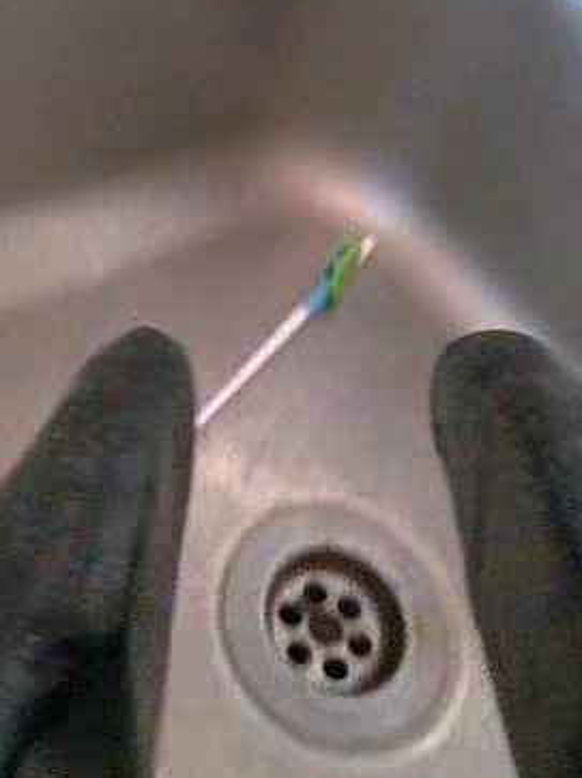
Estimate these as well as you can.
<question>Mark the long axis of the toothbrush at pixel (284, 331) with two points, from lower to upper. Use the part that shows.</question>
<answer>(196, 426) and (373, 236)</answer>
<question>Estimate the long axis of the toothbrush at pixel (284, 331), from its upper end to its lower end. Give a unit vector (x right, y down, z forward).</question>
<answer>x=-0.56, y=0.64, z=-0.53</answer>
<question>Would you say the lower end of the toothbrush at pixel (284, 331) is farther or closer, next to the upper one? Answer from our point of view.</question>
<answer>closer</answer>
